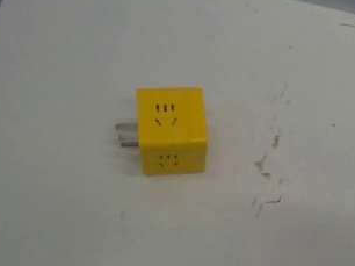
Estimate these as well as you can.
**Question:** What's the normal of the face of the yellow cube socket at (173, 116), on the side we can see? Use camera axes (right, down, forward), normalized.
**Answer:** [0.02, -0.50, -0.86]

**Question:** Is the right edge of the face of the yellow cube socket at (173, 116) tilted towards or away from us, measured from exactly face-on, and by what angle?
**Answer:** Away from us by 1°.

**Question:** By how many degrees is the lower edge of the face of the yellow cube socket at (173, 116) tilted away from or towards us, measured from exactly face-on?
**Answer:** Towards us by 32°.

